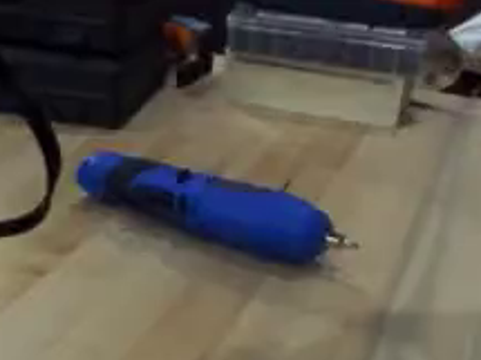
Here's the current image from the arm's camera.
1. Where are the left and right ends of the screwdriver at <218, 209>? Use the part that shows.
<78, 167> and <354, 248>
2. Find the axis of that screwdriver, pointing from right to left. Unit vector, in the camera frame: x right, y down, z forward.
(-0.87, -0.23, 0.44)
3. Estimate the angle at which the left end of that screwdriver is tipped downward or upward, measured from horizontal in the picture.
up by 16 deg
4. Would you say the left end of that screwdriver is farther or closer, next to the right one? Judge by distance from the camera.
farther
